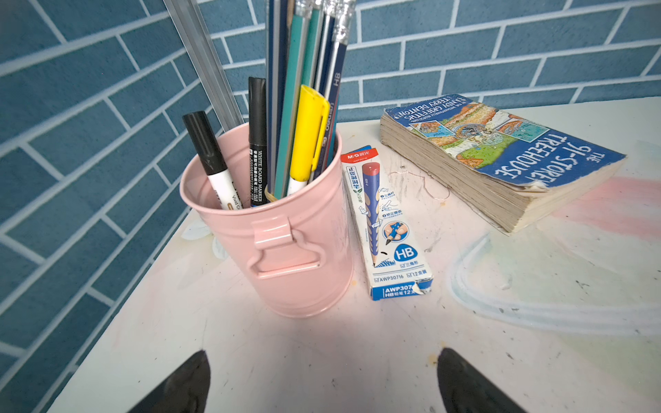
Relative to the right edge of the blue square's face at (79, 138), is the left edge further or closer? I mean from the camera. closer
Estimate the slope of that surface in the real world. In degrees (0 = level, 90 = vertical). 89 deg
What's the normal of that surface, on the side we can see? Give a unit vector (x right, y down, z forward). x=0.98, y=0.01, z=-0.19
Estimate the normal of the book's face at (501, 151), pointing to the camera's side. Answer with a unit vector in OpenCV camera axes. x=-0.05, y=-0.76, z=-0.65
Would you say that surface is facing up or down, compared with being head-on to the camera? up
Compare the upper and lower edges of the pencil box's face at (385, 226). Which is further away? upper
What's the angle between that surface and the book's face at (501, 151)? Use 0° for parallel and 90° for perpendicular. 10 deg
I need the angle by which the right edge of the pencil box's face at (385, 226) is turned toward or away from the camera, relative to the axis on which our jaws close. 13 deg toward
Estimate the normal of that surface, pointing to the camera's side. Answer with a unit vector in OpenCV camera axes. x=-0.20, y=-0.70, z=-0.69
